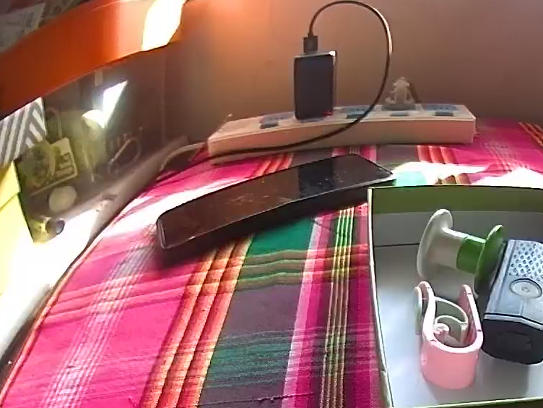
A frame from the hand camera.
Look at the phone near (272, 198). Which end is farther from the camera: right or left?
The right end.
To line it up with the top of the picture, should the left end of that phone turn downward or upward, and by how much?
Turn it 18° upward.
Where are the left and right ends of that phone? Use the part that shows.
(157, 243) and (392, 166)
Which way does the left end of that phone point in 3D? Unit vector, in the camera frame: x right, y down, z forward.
[-0.93, 0.26, -0.24]
